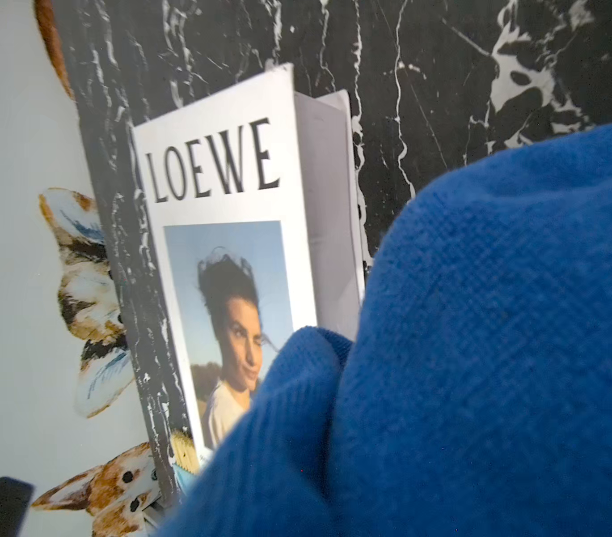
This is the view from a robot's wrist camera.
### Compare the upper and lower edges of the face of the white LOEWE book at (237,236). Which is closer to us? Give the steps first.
Normal (right, down, forward): x=-0.73, y=0.22, z=-0.65
Result: The upper edge.

